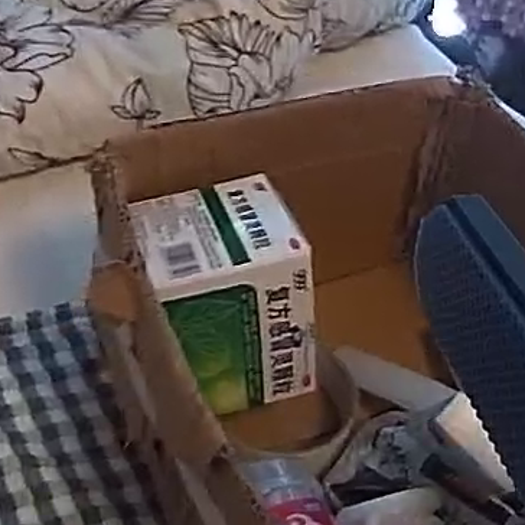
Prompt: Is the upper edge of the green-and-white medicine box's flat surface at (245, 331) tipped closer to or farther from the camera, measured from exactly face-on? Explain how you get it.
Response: Normal (right, down, forward): (0.29, 0.56, -0.78)
Result: closer to the camera

